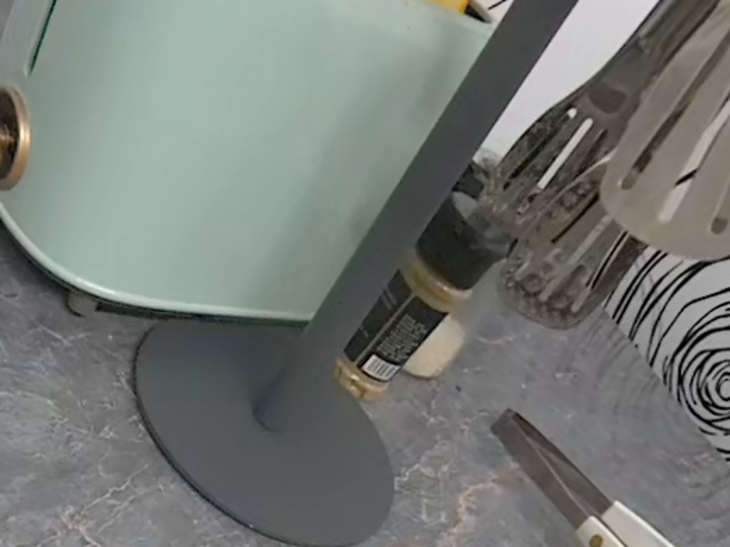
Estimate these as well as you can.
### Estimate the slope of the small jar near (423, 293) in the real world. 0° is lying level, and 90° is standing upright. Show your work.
Ends: upper (506, 193); lower (346, 388)
Axis, lower to upper (right, down, forward): (0.56, -0.69, -0.46)
Up: (0.54, -0.74, -0.40)
Result: 85°

